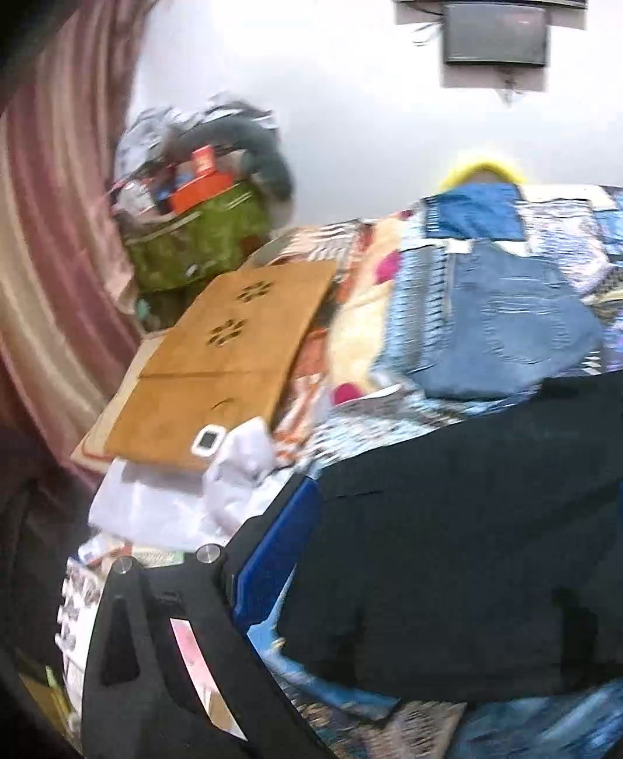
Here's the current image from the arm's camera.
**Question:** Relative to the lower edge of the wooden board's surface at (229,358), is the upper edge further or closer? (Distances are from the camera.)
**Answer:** Further.

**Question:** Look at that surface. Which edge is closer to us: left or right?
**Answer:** The right edge.

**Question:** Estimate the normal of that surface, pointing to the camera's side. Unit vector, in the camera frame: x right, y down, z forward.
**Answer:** x=-0.28, y=-0.71, z=-0.65

